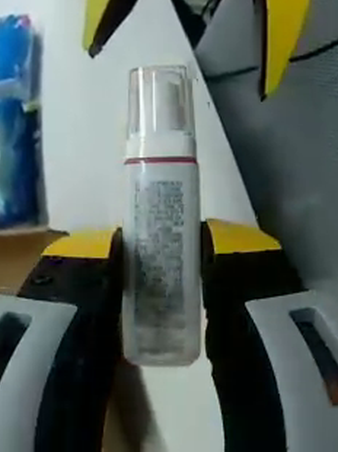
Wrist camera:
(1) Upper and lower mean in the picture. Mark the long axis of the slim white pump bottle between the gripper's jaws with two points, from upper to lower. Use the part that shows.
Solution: x=159, y=66 and x=160, y=367
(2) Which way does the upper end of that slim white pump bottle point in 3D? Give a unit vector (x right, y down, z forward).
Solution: (-0.01, -1.00, 0.03)
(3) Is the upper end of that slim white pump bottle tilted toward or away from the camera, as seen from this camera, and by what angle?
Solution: Away by 4 degrees
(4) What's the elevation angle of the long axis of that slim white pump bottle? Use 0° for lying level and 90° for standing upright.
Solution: 7 degrees
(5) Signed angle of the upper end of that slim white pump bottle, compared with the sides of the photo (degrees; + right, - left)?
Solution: 0
